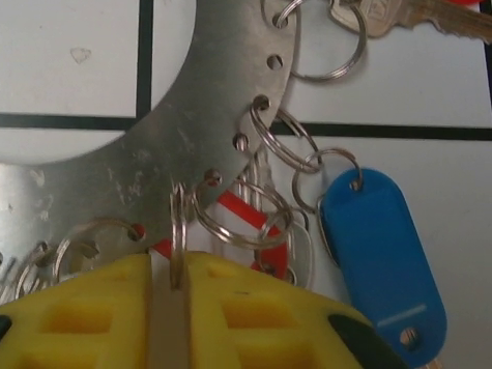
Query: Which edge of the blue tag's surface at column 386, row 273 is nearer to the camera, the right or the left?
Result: Left
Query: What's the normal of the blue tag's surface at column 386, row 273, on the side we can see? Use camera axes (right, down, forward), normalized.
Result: x=0.25, y=-0.01, z=-0.97
